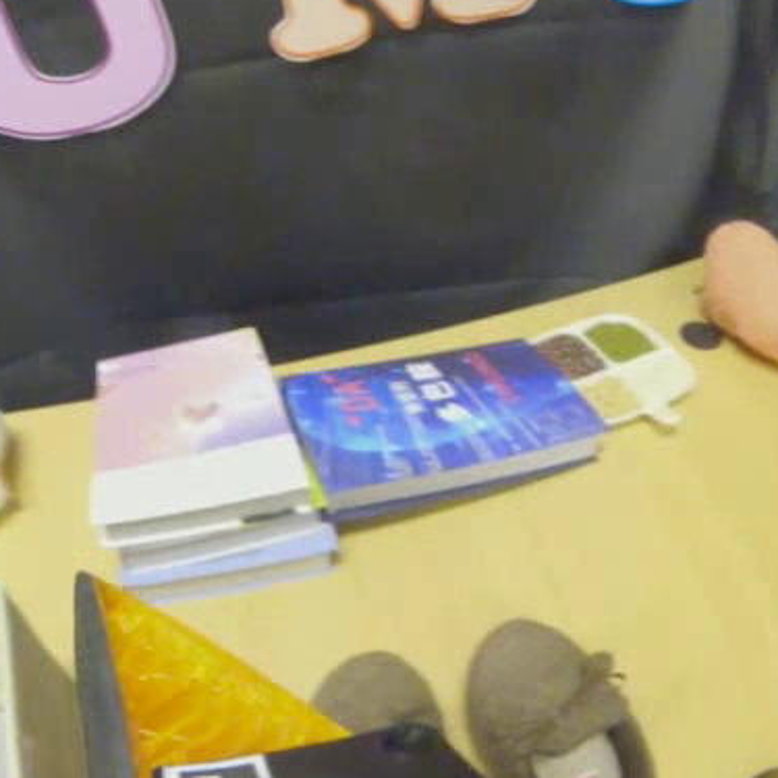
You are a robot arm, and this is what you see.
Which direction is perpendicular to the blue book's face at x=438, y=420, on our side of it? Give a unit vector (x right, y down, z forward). (0.09, -0.80, -0.59)
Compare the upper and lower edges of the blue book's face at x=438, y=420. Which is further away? upper
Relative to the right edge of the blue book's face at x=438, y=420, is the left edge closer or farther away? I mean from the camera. closer
